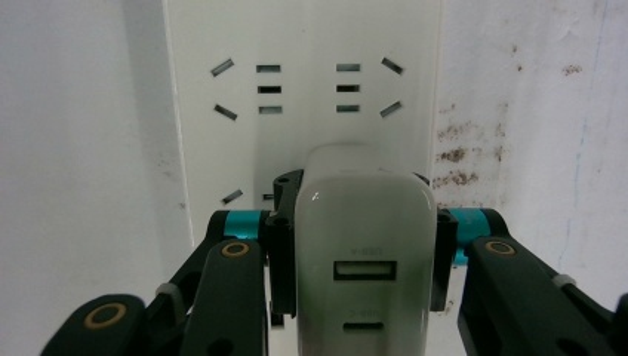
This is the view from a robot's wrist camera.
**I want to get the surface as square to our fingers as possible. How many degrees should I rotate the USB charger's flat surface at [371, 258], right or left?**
Turn it left by 1°.

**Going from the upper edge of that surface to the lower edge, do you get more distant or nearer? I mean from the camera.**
More distant.

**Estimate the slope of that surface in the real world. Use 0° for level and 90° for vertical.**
4°.

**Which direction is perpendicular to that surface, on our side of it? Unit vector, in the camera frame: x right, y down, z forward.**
[0.02, 0.20, -0.98]

